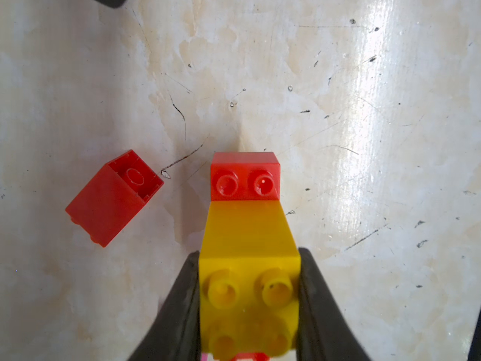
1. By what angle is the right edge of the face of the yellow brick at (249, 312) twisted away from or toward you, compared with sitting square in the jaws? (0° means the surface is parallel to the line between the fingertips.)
3 degrees away from me
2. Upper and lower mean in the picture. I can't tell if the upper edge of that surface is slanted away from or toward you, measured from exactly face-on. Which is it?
toward me
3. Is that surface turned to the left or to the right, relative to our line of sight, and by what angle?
5 degrees to the right
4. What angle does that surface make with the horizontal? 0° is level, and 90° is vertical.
10 degrees
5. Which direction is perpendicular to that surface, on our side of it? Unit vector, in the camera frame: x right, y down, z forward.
[0.04, 0.20, -0.98]
